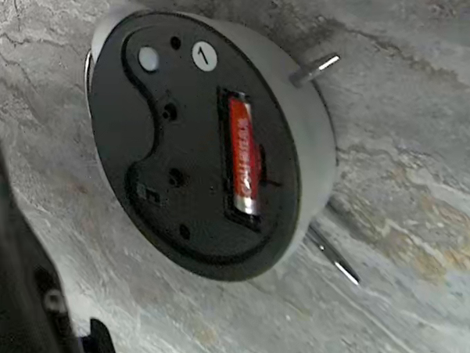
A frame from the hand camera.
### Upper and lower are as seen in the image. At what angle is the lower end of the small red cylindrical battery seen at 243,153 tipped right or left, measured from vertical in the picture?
4° right

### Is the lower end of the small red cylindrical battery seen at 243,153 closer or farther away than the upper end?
farther away

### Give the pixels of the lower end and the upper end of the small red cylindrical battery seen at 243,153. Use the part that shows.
248,215 and 239,95

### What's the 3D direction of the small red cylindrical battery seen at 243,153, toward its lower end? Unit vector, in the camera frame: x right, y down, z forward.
(-0.03, 0.94, 0.33)

